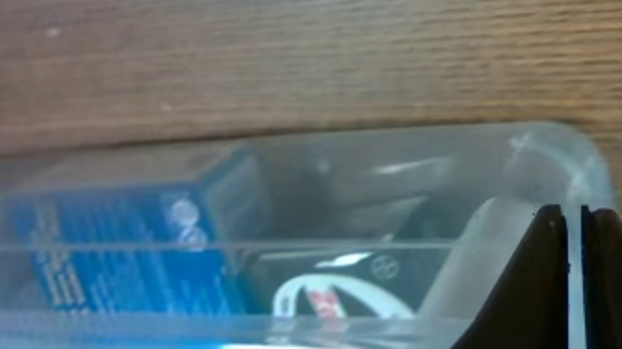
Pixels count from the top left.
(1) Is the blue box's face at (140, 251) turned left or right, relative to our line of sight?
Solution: Left.
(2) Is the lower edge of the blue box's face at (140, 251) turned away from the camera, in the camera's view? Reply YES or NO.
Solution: YES
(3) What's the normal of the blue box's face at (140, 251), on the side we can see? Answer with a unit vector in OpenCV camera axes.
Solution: (-0.53, 0.43, -0.73)
